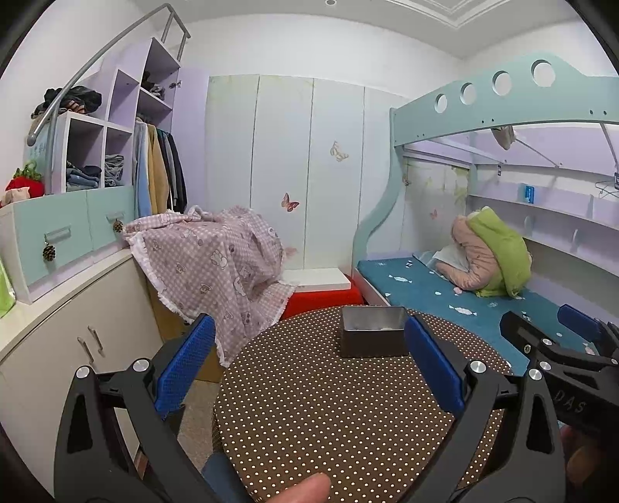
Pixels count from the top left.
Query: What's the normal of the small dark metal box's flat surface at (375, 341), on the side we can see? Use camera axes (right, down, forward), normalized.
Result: [-0.07, 0.26, -0.96]
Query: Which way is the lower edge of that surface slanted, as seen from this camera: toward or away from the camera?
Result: Away from the camera
